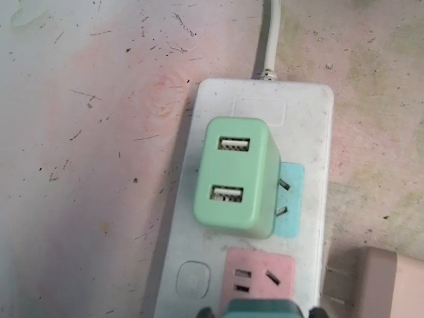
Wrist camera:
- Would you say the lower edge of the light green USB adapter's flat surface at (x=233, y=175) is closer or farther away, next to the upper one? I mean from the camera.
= Closer.
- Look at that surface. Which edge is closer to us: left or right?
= The right edge.
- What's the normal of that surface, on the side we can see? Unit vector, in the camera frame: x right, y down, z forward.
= [-0.28, -0.27, -0.92]
